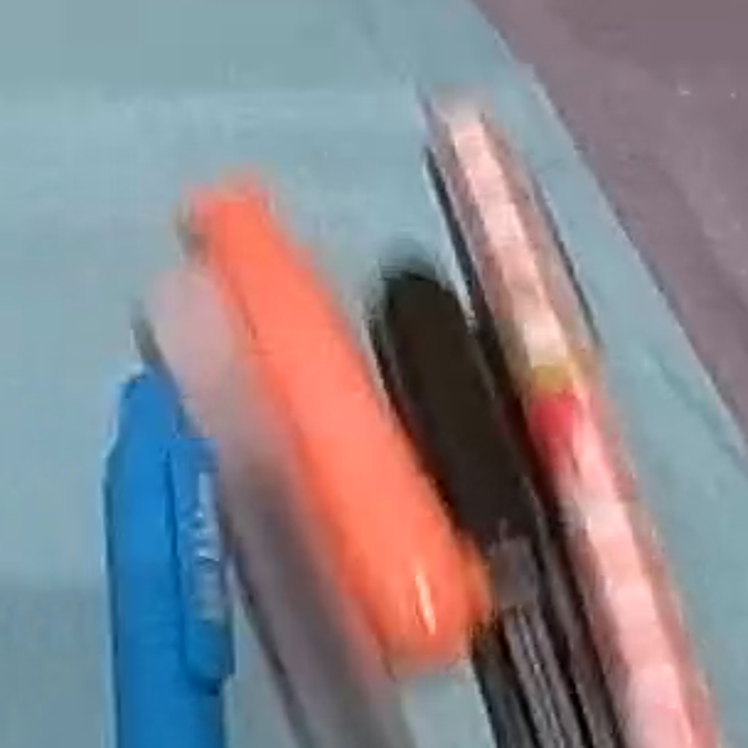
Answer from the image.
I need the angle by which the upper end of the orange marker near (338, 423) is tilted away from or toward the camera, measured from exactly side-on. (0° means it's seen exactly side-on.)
34 deg away

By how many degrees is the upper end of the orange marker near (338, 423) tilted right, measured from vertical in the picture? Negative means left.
-24

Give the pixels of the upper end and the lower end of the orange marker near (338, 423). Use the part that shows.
(226, 184) and (445, 666)

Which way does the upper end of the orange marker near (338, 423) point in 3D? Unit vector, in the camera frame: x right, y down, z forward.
[-0.36, -0.75, 0.56]

